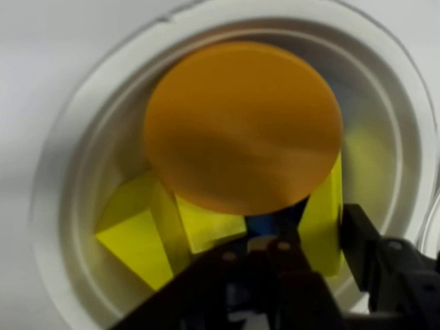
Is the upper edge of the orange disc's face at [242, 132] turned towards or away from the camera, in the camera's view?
Towards the camera
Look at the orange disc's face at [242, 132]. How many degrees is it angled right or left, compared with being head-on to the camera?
11° right
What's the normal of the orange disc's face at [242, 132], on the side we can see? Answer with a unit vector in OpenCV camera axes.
x=0.13, y=0.39, z=-0.91
